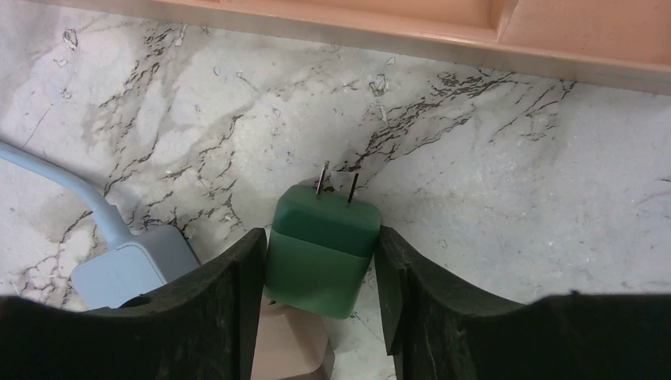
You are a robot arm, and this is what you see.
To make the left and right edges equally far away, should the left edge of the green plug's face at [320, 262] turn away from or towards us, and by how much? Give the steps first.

Normal (right, down, forward): [-0.06, 0.24, -0.97]
Result: Turn it towards us by 6°

